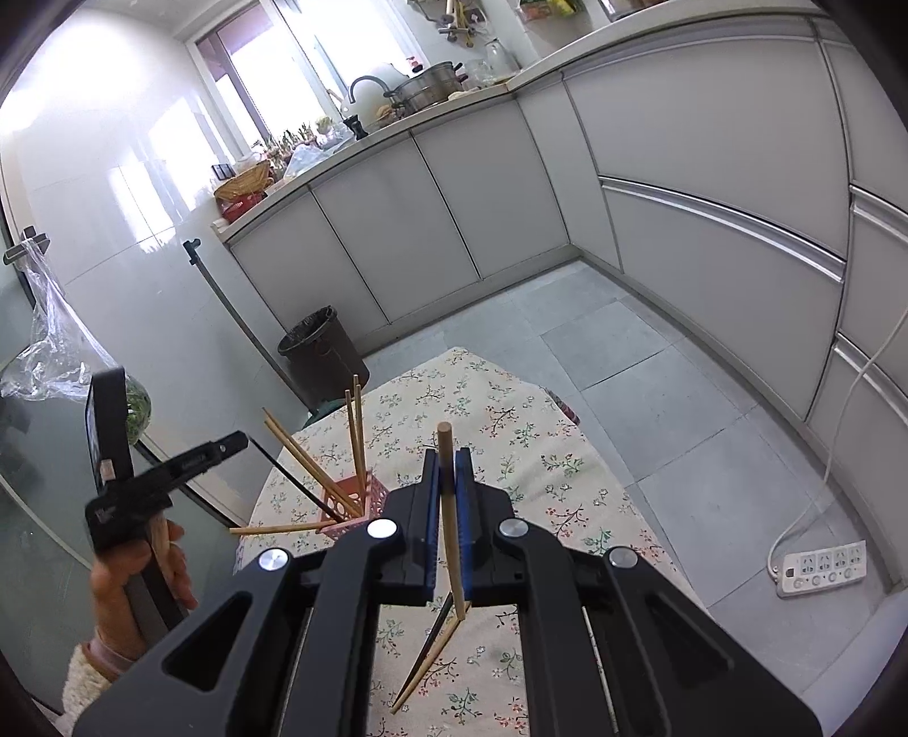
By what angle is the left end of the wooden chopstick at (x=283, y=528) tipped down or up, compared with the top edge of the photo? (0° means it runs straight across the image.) Down by 5 deg
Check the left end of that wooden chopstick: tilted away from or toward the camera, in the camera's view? Toward
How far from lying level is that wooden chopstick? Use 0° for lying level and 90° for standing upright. 51 deg
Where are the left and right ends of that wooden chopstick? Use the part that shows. (x=230, y=532) and (x=336, y=523)
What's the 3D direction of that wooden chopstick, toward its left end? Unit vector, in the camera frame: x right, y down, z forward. x=-0.67, y=-0.14, z=-0.73
